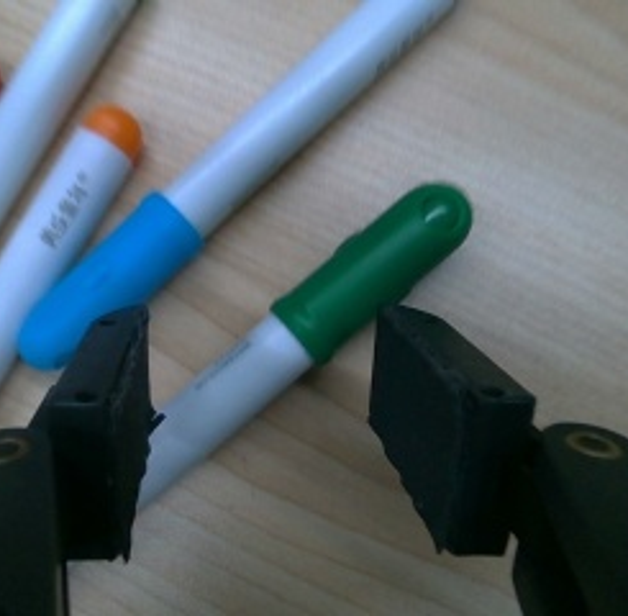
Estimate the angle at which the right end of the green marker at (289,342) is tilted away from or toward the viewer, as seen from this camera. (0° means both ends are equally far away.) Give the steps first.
Ends: right (460,193); left (125,484)
Axis, left to right (right, down, forward): [0.74, -0.65, 0.14]
Result: away by 4 degrees
